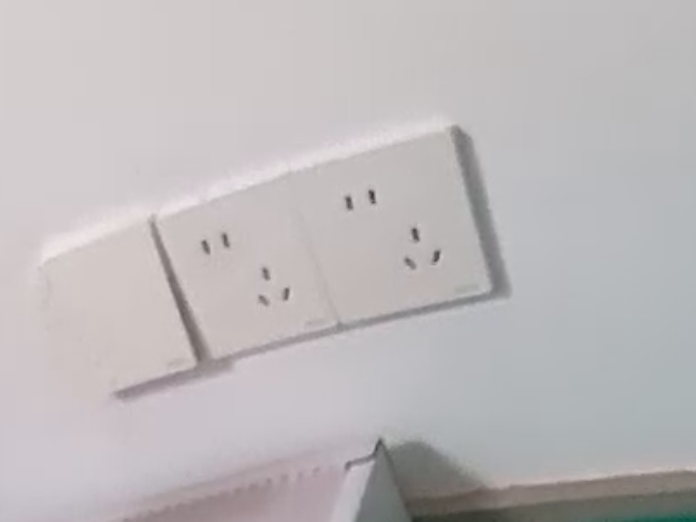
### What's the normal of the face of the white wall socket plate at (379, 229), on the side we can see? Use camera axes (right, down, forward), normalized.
[-0.33, 0.40, -0.86]

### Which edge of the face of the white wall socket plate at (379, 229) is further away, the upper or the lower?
lower

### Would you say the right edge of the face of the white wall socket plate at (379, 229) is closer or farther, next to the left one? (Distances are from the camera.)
closer

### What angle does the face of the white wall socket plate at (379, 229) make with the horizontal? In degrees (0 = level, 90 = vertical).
89 deg

